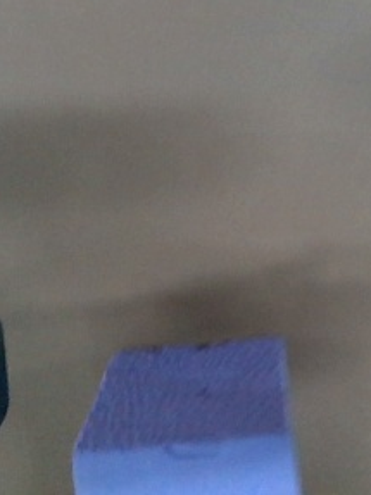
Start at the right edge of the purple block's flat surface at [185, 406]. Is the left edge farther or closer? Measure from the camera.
Farther
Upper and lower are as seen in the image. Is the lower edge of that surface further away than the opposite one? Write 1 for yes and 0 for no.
0
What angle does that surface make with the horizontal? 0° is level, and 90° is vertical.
78°
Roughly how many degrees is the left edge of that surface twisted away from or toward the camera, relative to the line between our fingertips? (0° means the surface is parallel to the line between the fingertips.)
4° away
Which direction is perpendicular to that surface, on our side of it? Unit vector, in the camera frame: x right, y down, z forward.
(-0.09, -0.97, -0.21)
